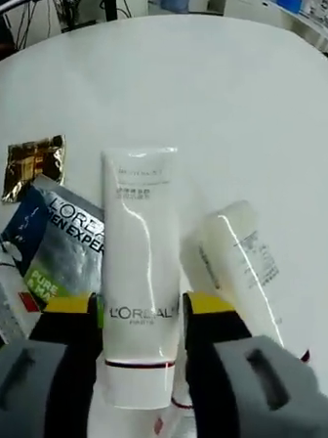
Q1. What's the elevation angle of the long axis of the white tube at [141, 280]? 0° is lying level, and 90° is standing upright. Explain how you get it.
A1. Ends: lower [140, 410]; upper [142, 146]
Axis, upper to lower (right, down, forward): x=0.05, y=0.89, z=-0.46
Up: x=0.10, y=-0.31, z=-0.95
Result: 9 degrees.

